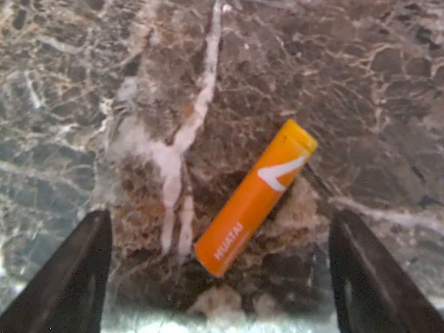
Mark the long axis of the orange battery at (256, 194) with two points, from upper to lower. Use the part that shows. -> (304, 130) and (204, 266)
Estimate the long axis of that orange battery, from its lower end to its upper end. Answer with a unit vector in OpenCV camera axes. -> [0.63, -0.74, -0.23]
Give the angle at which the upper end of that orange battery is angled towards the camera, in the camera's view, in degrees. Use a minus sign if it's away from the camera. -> 13
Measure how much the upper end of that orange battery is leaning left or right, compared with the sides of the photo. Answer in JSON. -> {"direction": "right", "degrees": 36}
